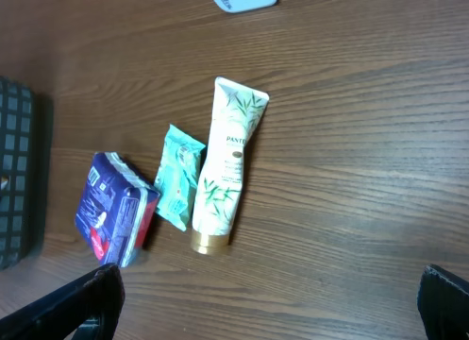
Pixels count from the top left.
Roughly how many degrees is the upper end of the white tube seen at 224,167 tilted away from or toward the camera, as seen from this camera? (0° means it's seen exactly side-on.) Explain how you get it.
Ends: upper 243,82; lower 205,253
Axis, lower to upper (right, down, forward): x=0.22, y=-0.97, z=-0.07
Result: 5 deg toward
